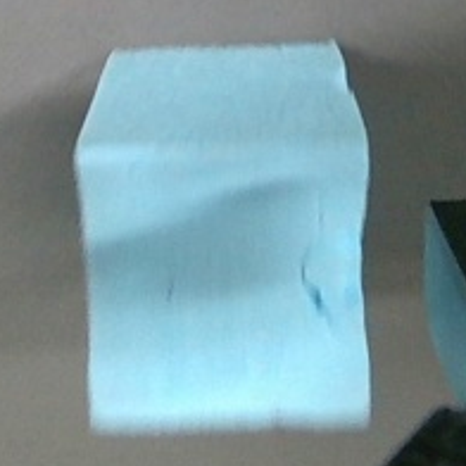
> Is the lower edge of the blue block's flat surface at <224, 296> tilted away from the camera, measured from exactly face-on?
yes
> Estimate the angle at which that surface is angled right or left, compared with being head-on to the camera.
left by 1 degree
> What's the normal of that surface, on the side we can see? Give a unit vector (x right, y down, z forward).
(0.00, 0.41, -0.91)
